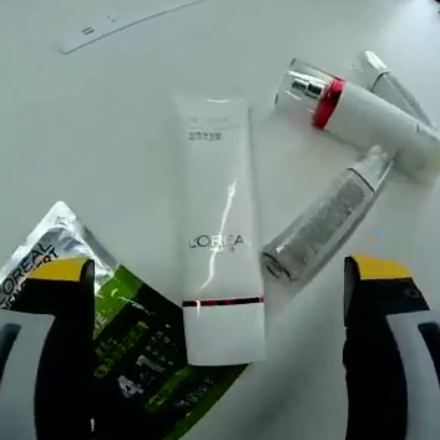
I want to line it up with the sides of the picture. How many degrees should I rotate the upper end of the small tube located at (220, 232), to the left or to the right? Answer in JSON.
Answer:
{"turn": "right", "degrees": 2}
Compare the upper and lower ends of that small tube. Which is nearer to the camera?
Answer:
Lower
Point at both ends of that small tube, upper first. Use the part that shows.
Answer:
(216, 97) and (224, 364)
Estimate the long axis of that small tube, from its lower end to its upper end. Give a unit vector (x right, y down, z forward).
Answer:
(-0.03, -0.90, 0.43)
